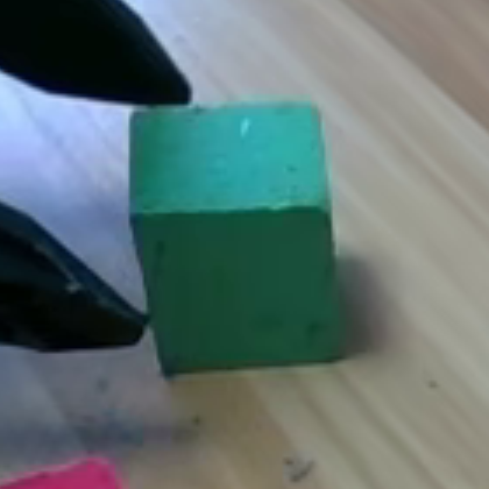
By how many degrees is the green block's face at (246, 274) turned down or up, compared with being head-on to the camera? 33° down
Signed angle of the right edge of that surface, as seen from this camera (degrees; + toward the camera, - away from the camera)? 0
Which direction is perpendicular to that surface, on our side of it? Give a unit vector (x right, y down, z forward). [-0.01, 0.53, -0.85]
